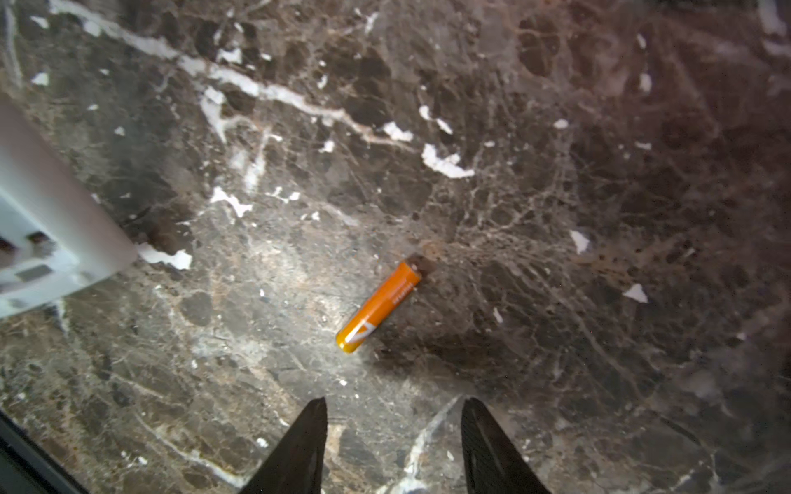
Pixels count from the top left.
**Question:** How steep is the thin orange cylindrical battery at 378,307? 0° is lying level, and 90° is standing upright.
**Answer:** 3°

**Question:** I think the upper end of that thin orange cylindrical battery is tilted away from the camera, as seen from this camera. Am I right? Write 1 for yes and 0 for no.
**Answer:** 0

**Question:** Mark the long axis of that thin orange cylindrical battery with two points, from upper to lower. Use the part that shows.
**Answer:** 414,268 and 341,349

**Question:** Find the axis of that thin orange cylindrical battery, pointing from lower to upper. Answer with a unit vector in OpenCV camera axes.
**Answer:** (0.68, -0.72, -0.11)

